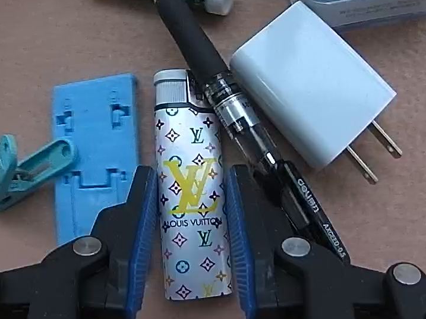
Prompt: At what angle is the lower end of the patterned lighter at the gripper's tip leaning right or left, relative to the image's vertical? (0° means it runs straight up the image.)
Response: 5° right.

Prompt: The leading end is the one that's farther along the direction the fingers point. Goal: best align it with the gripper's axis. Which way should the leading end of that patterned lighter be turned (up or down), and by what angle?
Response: Turn it 57° down.

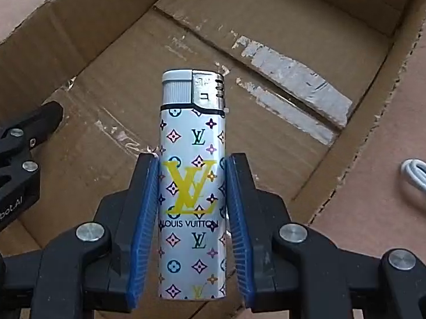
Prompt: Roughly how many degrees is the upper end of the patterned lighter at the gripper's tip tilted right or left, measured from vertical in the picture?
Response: 0°.

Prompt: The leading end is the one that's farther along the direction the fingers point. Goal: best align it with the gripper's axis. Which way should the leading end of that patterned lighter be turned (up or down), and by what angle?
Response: Turn it 52° down.

